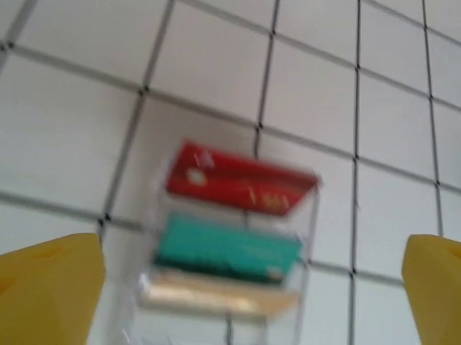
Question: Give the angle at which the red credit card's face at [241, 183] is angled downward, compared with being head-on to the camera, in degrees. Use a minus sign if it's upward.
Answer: 52

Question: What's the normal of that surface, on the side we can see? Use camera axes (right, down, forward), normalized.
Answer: [0.04, 0.77, -0.64]

